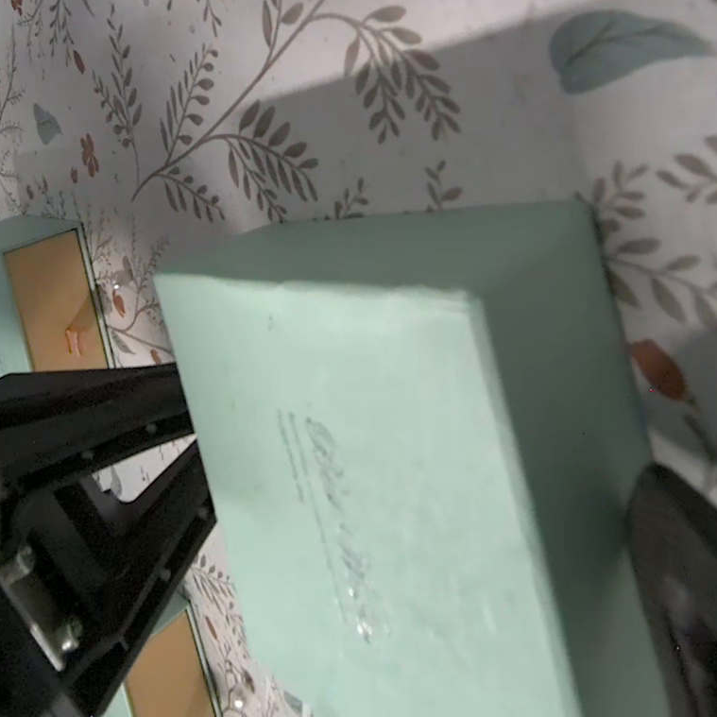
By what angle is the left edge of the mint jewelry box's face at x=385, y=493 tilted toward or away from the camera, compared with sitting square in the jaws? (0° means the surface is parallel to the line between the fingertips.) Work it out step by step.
Normal (right, down, forward): x=-0.65, y=0.43, z=-0.63
Line between the fingertips: x=1.00, y=0.00, z=0.06
Result: Away from the camera by 44°
